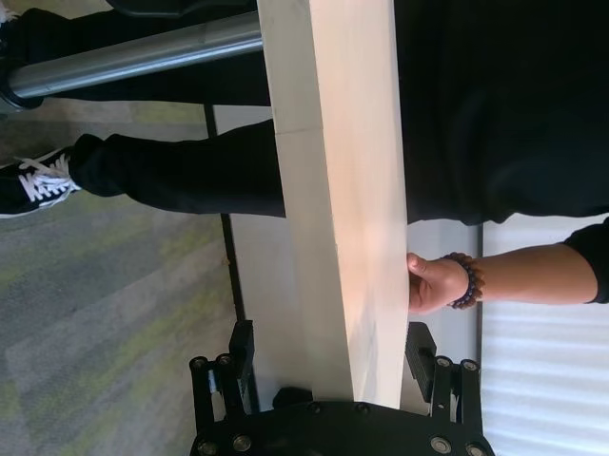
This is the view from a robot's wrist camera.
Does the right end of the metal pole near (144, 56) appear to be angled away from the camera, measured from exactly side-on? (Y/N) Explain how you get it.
Ends: right (260, 31); left (9, 86)
Axis, left to right (right, down, forward): (0.95, -0.04, -0.29)
Result: N
